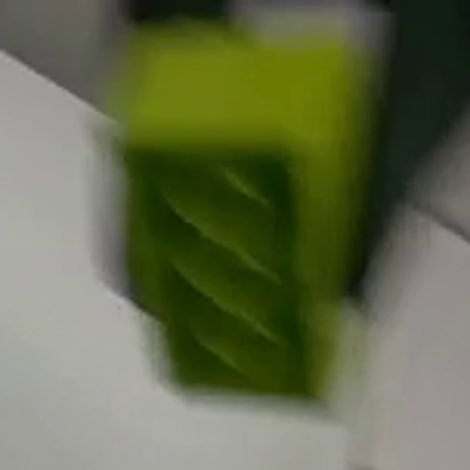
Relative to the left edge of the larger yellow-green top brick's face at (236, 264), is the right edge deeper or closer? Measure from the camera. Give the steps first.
Normal (right, down, forward): x=-0.17, y=0.51, z=-0.84
Result: closer
